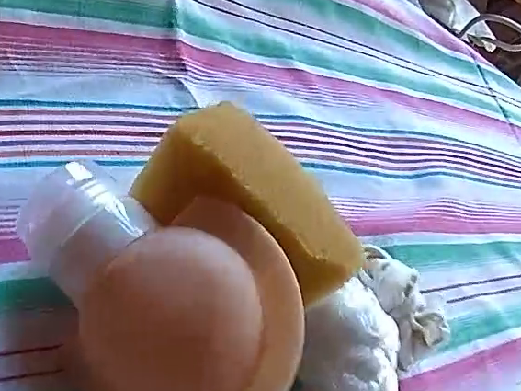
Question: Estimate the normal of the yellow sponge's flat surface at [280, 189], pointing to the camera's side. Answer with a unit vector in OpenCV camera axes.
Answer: (0.58, -0.49, -0.64)

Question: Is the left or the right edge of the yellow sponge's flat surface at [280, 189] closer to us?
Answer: left

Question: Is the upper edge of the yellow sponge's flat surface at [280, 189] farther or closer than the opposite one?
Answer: farther

